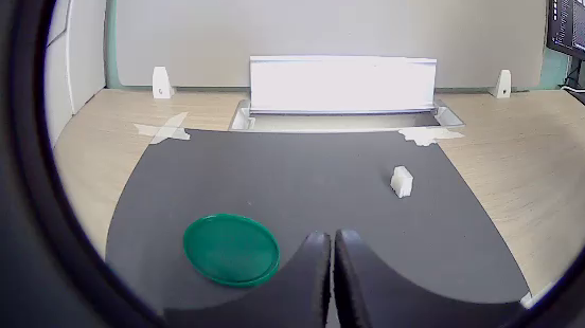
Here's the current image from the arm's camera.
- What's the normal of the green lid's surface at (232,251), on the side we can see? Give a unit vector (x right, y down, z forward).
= x=-0.03, y=-0.81, z=-0.58
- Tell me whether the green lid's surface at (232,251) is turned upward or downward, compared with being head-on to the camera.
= up
